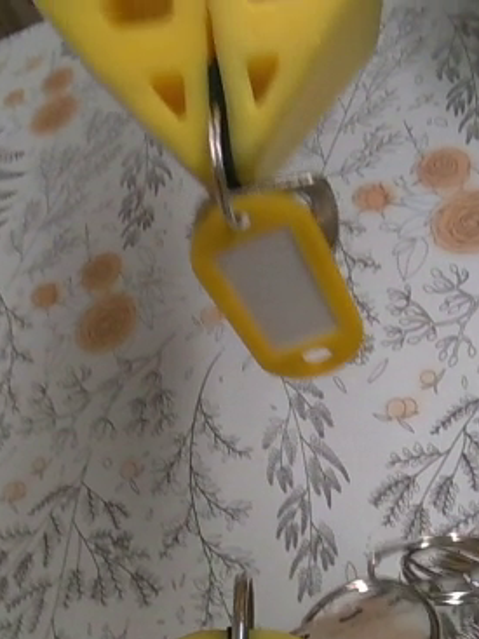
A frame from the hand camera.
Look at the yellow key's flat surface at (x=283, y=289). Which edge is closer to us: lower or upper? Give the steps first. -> Normal (right, down, forward): (-0.07, 0.63, -0.77)
Result: upper
